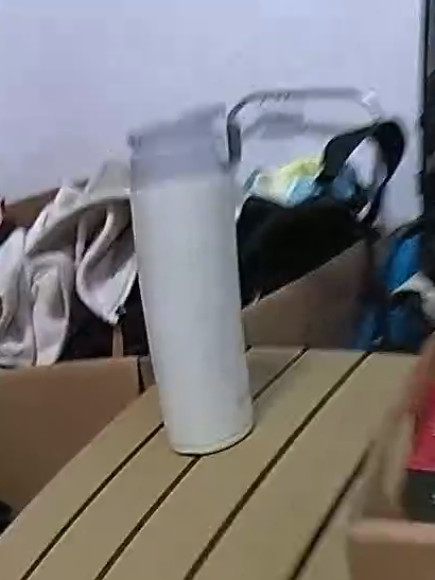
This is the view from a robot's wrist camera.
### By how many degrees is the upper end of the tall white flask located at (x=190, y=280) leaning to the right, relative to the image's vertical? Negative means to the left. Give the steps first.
Ends: upper (x=180, y=112); lower (x=217, y=450)
Result: -6

